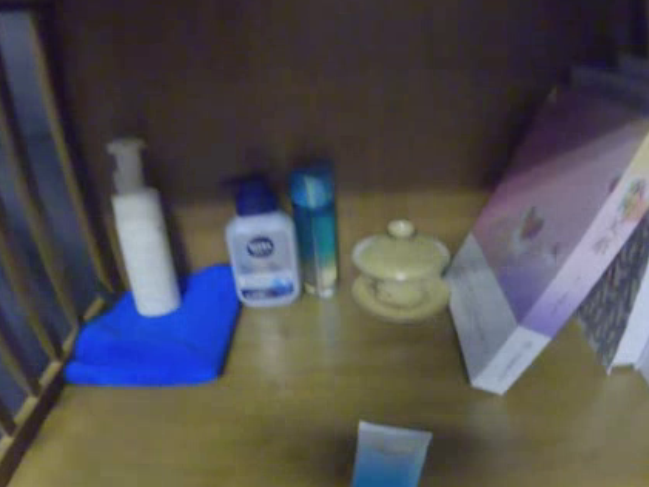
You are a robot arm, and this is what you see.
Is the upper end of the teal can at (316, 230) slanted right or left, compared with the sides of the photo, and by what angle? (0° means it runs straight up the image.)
left by 7 degrees
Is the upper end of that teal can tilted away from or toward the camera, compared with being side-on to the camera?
toward
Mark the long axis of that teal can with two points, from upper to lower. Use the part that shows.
(308, 161) and (324, 298)
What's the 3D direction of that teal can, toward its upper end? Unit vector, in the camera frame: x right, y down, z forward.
[-0.08, -0.87, -0.49]
